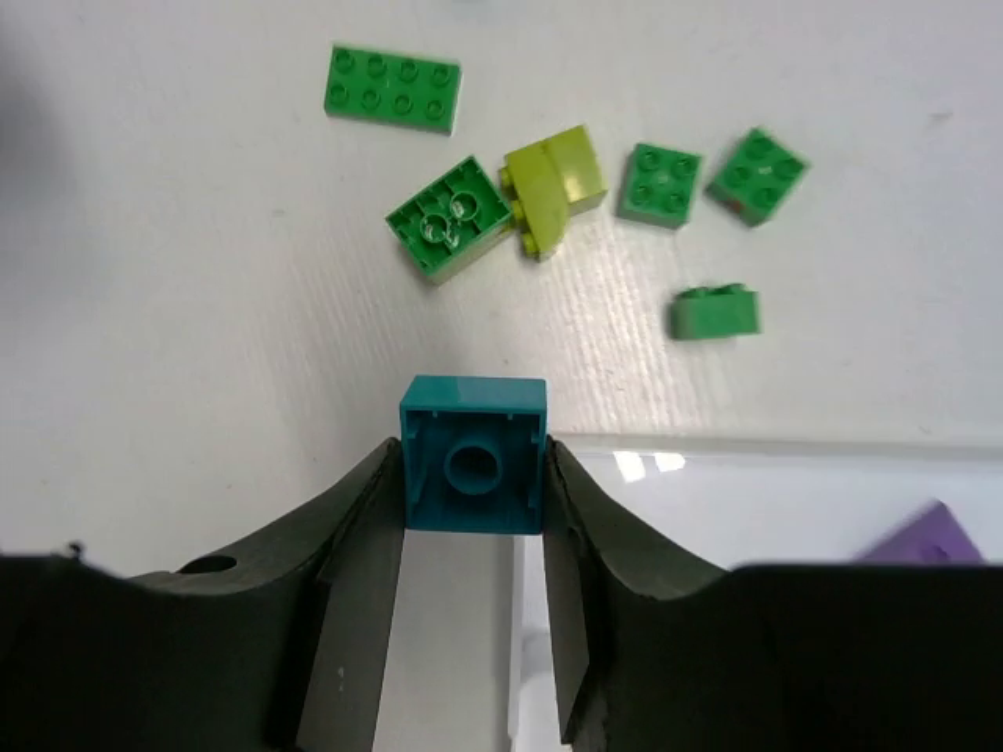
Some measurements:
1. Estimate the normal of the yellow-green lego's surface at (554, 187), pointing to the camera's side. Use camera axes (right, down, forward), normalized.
x=-0.02, y=0.02, z=-1.00
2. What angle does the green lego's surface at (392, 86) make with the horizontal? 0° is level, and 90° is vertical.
1°
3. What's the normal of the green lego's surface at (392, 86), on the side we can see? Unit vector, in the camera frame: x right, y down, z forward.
x=-0.05, y=0.05, z=-1.00
